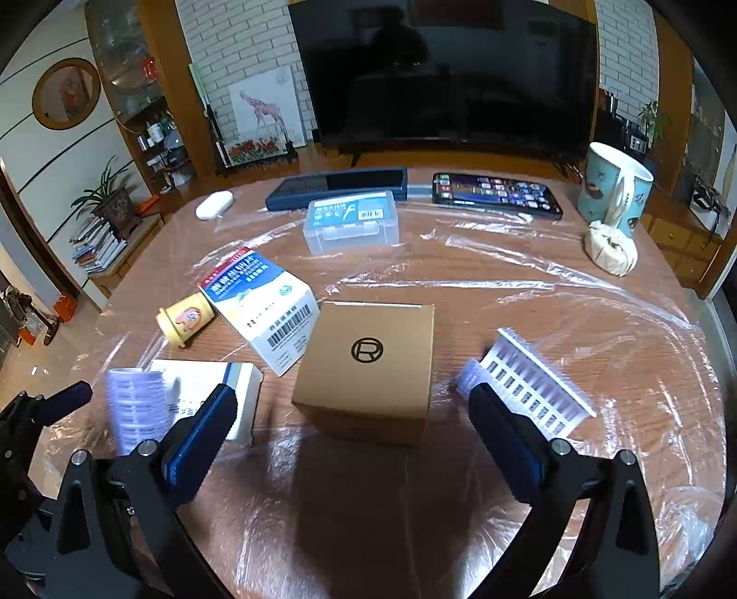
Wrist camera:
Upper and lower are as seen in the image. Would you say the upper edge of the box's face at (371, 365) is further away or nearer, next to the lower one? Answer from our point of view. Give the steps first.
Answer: Normal (right, down, forward): (-0.12, -0.63, -0.77)
Result: Further away.
